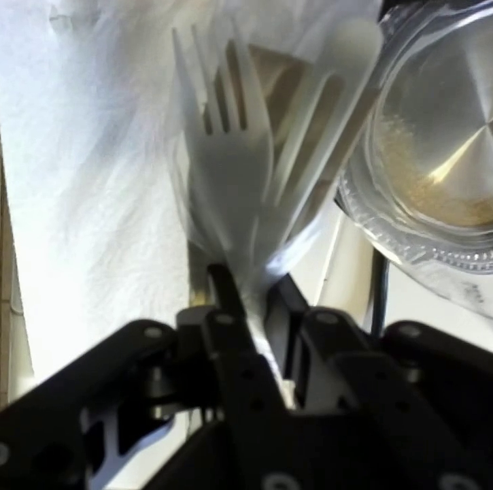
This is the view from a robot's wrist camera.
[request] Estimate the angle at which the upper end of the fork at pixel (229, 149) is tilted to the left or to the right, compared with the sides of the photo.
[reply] 1° left.
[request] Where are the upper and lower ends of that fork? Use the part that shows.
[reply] (228, 20) and (231, 267)
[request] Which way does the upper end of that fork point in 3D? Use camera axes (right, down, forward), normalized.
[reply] x=-0.01, y=-1.00, z=0.04
